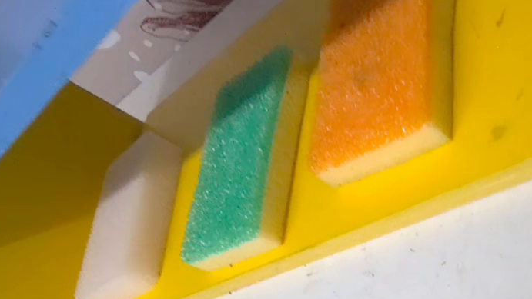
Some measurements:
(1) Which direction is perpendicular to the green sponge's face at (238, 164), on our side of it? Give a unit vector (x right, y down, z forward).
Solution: [-0.78, -0.44, -0.45]
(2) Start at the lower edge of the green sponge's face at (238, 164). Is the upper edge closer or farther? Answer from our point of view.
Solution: farther
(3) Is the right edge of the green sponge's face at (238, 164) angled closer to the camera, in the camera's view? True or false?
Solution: true
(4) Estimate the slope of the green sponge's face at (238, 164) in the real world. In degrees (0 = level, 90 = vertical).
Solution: 1 degree
